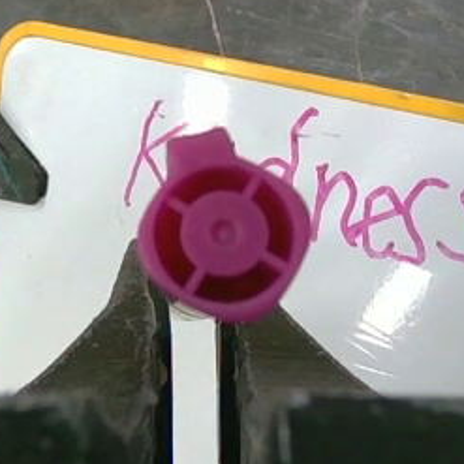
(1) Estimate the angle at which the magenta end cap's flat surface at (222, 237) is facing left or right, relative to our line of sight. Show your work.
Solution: Normal (right, down, forward): x=0.02, y=0.21, z=-0.98
Result: 0 deg
